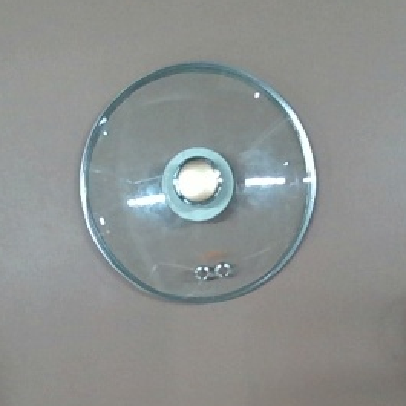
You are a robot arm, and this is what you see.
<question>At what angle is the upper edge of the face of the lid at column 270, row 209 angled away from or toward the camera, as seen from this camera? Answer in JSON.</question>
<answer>{"direction": "away", "degrees": 4}</answer>
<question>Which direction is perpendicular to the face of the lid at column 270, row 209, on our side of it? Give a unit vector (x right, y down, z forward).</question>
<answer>(0.01, -0.09, -1.00)</answer>
